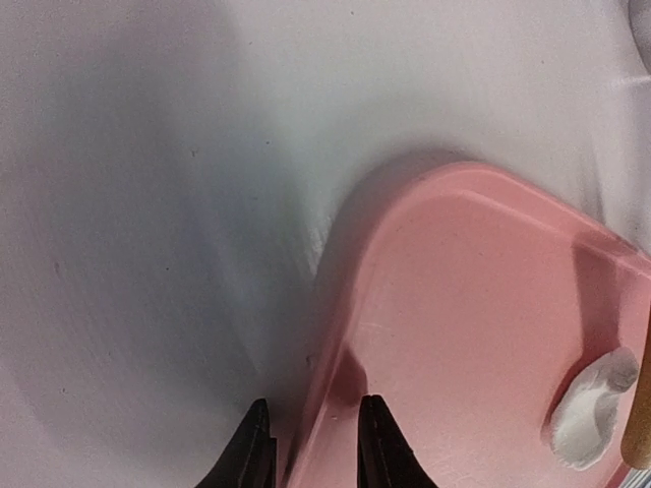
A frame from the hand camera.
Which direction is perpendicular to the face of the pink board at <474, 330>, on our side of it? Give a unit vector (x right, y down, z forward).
(0.22, 0.14, -0.96)
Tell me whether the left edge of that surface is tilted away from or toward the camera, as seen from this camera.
Toward
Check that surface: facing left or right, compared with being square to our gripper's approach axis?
Right
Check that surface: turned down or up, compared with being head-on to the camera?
Down
